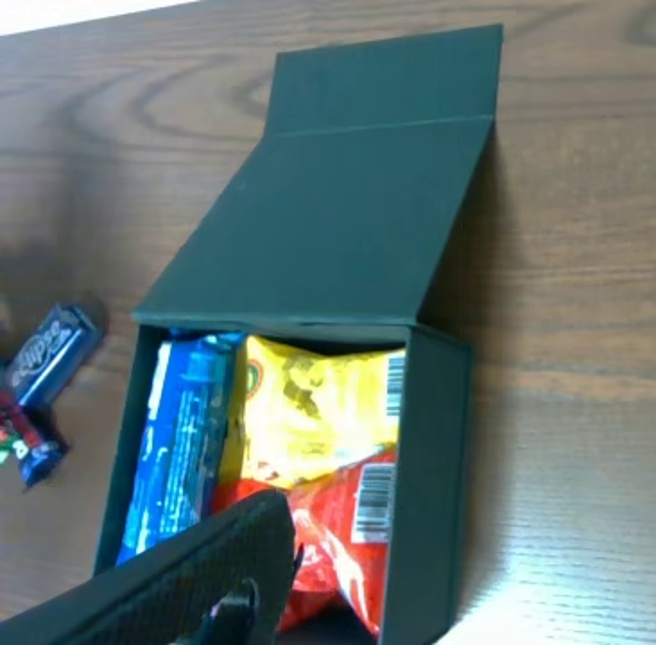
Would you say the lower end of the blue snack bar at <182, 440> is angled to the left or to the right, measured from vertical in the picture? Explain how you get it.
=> Ends: lower <160, 560>; upper <203, 330>
Result: To the left.
